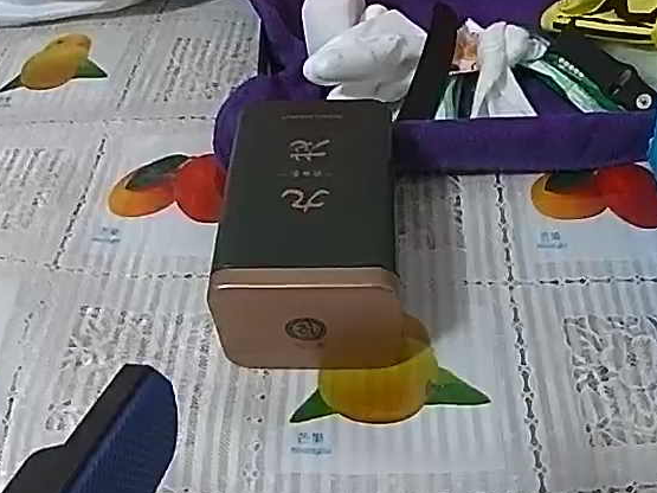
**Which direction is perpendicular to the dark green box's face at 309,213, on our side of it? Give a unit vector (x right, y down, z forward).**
x=-0.07, y=-0.64, z=-0.77

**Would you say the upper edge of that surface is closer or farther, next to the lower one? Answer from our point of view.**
farther

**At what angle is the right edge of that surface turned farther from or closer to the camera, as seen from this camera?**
closer by 6°

